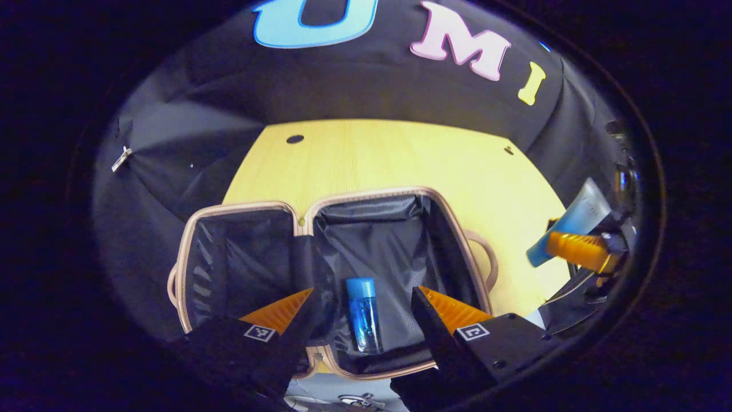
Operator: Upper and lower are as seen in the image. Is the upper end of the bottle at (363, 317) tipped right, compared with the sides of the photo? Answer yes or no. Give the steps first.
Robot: Ends: upper (358, 277); lower (370, 354)
Result: no
